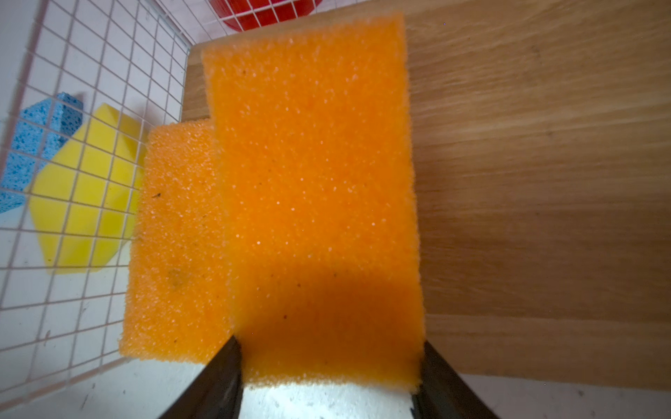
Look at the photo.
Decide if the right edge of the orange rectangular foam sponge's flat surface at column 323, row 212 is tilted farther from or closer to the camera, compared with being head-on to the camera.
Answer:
Closer to the camera
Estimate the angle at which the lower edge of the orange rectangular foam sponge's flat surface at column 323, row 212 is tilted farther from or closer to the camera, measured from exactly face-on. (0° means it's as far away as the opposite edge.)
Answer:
4° farther from the camera
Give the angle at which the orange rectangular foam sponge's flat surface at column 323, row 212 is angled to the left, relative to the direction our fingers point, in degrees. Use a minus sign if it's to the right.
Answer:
10
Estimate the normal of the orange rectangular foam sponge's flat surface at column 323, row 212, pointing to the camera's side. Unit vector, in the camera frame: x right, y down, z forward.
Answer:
(-0.09, 0.05, -0.99)
